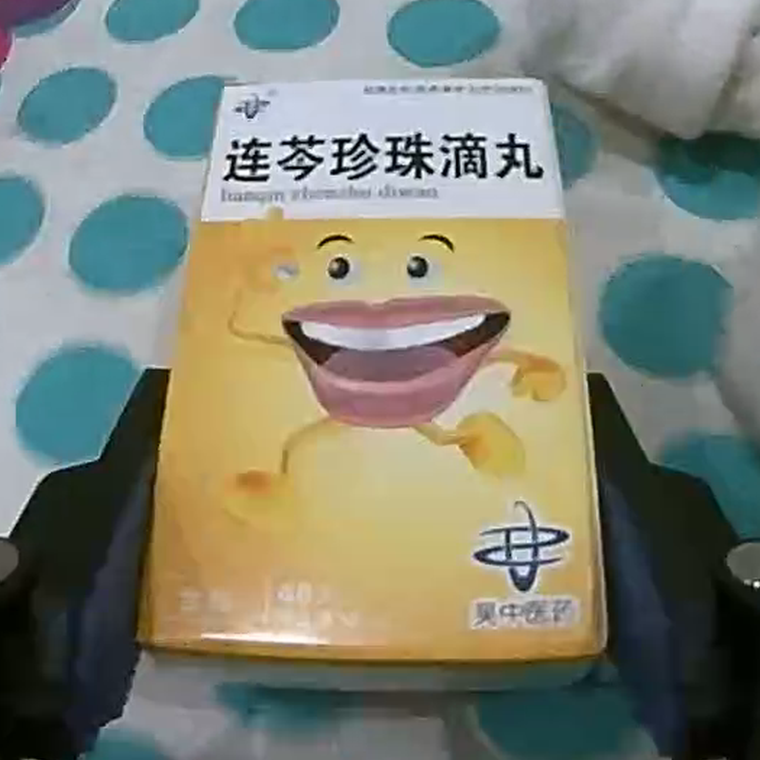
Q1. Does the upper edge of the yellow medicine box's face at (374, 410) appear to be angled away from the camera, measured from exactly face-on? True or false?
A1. true

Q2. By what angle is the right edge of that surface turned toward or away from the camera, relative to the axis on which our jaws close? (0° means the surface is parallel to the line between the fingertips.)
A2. 5° toward the camera

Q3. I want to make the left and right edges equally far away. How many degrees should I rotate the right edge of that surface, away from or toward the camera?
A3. turn it 5° away from the camera

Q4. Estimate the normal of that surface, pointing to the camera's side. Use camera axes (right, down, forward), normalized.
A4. (-0.07, -0.41, -0.91)

